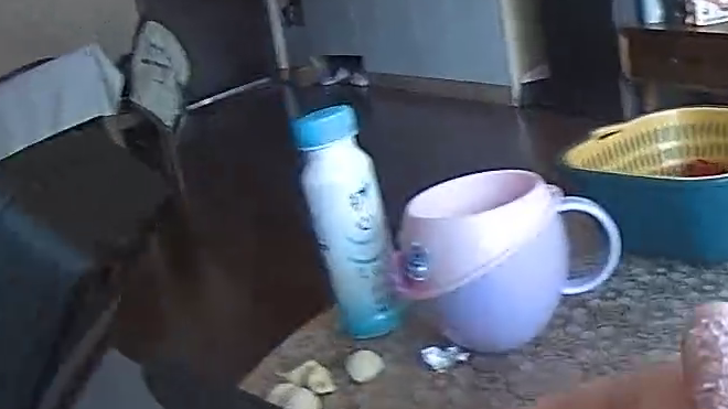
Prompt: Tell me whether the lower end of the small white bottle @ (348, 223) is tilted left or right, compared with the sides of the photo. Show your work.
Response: Ends: lower (379, 336); upper (323, 109)
Result: right

